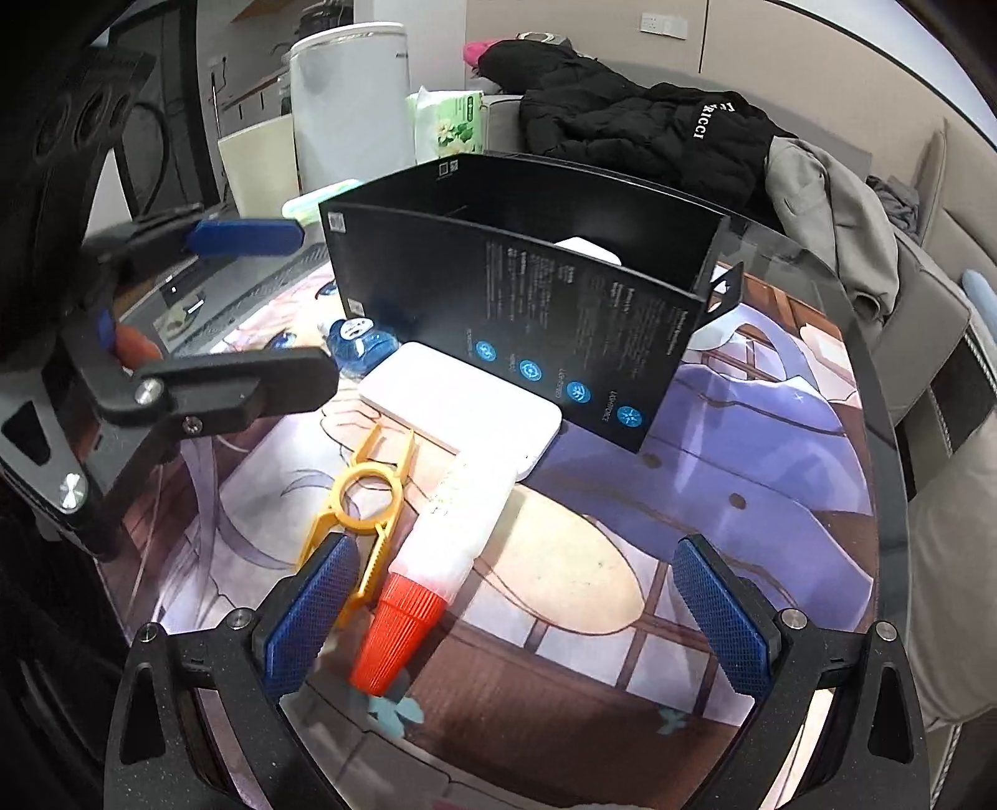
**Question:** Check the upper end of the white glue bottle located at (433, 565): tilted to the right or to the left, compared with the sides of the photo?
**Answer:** to the right

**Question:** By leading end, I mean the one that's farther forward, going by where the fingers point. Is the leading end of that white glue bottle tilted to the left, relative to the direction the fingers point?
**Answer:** nope

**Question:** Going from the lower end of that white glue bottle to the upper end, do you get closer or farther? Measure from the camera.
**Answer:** farther

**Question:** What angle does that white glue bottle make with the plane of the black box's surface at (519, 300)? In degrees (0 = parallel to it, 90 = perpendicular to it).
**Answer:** 82 degrees

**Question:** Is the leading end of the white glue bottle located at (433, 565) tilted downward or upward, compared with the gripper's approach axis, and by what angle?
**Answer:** upward by 35 degrees

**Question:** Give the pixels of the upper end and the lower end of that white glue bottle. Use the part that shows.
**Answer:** (507, 438) and (362, 691)

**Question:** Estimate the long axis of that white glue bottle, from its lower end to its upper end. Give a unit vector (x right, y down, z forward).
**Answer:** (0.43, -0.66, 0.62)

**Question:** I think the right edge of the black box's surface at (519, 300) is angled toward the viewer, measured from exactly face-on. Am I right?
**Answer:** yep

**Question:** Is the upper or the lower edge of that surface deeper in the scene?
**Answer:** the lower edge

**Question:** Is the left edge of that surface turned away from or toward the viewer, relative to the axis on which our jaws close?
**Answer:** away from the viewer

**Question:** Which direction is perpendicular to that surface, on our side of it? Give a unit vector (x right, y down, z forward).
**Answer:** (-0.54, 0.62, -0.57)

